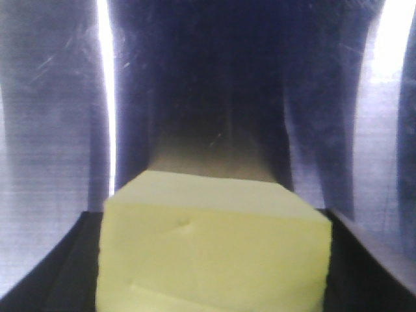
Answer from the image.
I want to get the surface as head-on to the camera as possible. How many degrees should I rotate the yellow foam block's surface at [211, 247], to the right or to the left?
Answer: Turn it left by 1 degree
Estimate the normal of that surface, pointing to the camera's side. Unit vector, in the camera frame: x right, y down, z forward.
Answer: [0.01, -0.08, -1.00]
